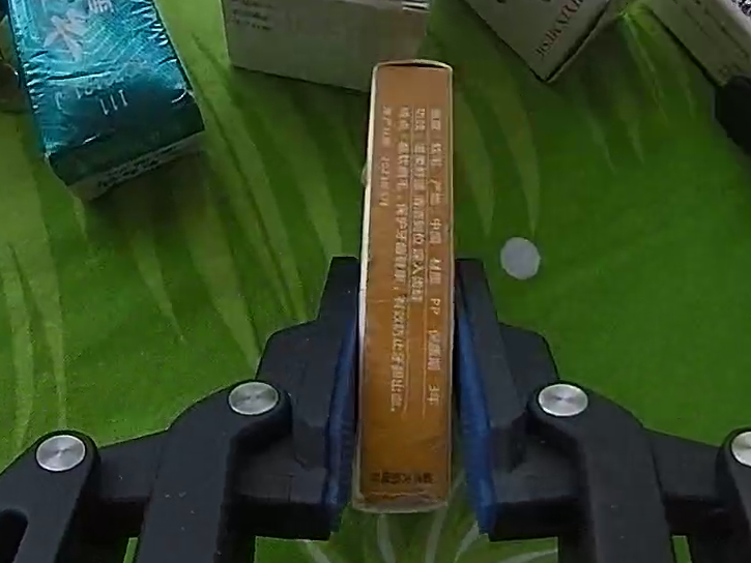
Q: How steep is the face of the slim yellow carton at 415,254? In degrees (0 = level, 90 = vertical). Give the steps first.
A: Normal (right, down, forward): x=-0.02, y=-0.18, z=-0.98
Up: x=0.19, y=-0.17, z=-0.97
Result: 12 deg
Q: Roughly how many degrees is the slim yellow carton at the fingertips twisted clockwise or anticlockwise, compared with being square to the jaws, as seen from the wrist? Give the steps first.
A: Ends: upper 406,61; lower 408,512
Axis, lower to upper (right, down, forward): x=0.01, y=-0.99, z=0.17
Fingers: x=0.03, y=-0.51, z=0.86
Result: 0 deg
